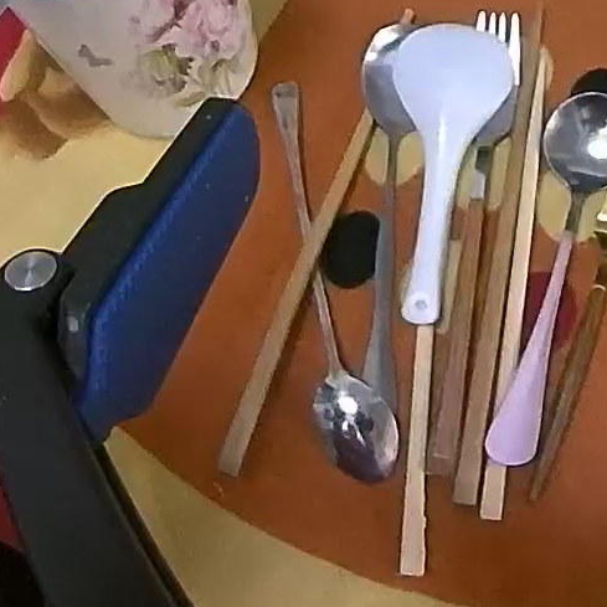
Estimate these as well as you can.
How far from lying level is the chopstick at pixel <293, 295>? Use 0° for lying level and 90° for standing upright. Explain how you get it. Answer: Ends: upper <368, 115>; lower <223, 473>
Axis, lower to upper (right, down, forward): [0.37, -0.91, 0.20]
Up: [-0.25, -0.35, -0.90]
Result: 3°
